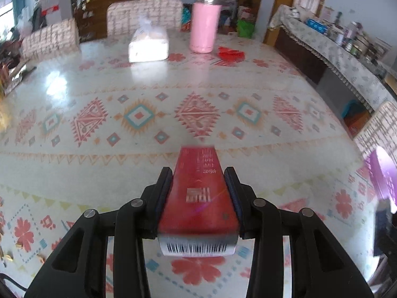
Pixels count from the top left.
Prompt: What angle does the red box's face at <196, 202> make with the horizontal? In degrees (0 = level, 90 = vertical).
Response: 30 degrees.

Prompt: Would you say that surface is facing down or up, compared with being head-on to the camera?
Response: Up.

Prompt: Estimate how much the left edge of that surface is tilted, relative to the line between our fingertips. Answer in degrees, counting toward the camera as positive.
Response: -2

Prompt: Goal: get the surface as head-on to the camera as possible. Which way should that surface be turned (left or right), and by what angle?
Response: Turn it right by 2 degrees.

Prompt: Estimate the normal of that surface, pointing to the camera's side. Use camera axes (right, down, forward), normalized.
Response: [-0.02, -0.89, -0.46]

